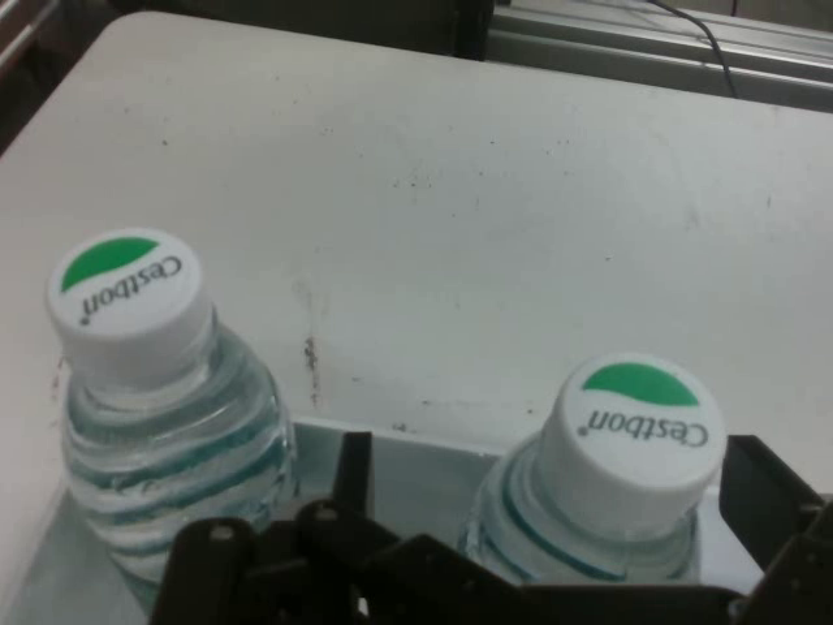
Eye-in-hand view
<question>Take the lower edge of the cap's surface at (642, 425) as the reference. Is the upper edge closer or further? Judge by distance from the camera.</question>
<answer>Further</answer>
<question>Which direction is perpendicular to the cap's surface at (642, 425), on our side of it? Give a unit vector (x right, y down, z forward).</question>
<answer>x=-0.01, y=-0.62, z=-0.79</answer>
